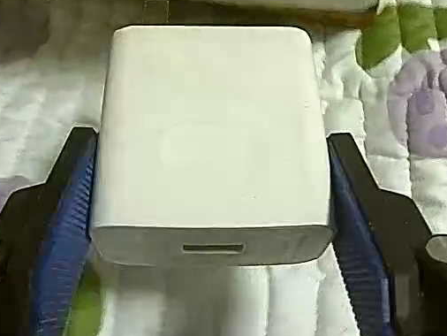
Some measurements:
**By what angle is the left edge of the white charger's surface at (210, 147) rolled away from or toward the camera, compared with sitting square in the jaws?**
away by 1°

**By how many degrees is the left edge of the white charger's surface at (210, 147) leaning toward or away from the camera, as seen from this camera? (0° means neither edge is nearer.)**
away by 1°

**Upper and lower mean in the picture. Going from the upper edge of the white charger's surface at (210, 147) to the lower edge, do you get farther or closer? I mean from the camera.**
closer

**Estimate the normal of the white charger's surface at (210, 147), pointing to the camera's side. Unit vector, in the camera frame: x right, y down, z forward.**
[0.00, -0.37, -0.93]

